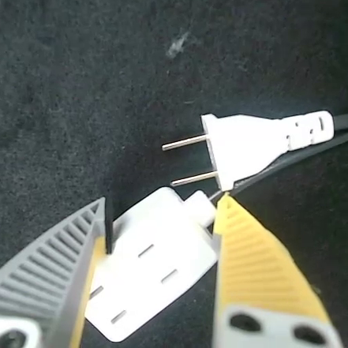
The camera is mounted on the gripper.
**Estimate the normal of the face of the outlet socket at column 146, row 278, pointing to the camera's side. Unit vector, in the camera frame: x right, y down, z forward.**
(0.07, 0.22, -0.97)

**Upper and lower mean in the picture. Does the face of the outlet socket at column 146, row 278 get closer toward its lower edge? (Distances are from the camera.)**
nope

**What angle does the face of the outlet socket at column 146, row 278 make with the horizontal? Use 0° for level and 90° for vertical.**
6 degrees

